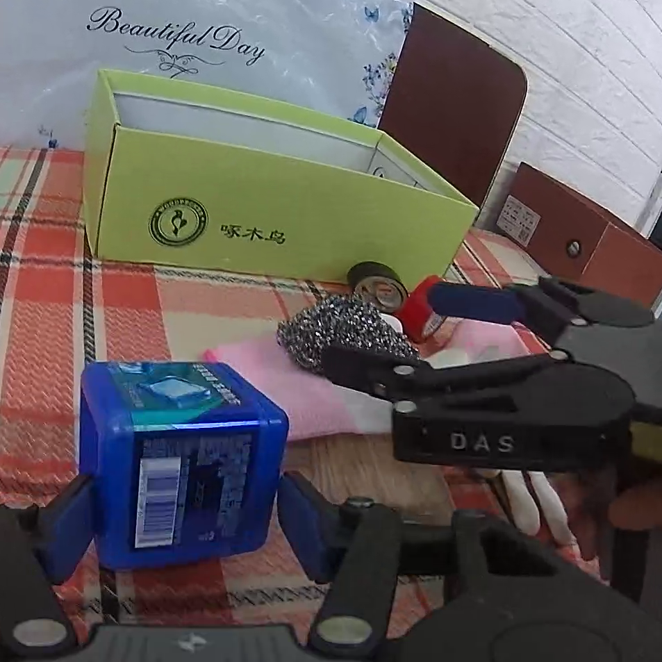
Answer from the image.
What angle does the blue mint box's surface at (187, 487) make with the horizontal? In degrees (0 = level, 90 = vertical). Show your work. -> Normal (right, down, forward): x=0.51, y=0.19, z=-0.84
Up: x=0.39, y=-0.77, z=-0.50
Result: 62°
